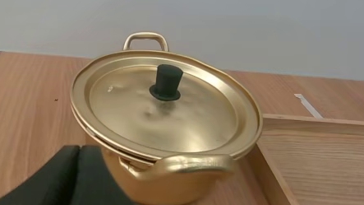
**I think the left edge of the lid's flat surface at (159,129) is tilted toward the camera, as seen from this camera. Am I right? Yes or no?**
Yes

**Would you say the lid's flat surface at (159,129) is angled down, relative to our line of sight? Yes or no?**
No

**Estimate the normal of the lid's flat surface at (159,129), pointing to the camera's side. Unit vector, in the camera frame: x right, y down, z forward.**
(0.21, -0.82, -0.54)

